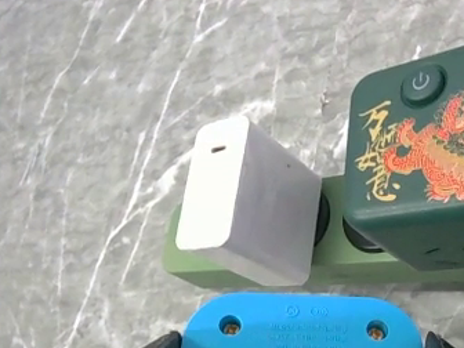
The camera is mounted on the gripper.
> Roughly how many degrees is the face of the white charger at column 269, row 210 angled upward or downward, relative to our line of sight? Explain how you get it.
Normal (right, down, forward): (0.73, -0.12, -0.67)
Result: upward by 7°
